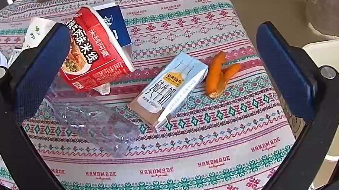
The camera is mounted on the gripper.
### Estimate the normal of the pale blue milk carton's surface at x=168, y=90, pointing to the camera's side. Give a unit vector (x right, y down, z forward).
(-0.07, -0.44, -0.89)

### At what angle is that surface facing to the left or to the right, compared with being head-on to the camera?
To the left by 5 degrees

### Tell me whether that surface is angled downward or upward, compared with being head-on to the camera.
Upward

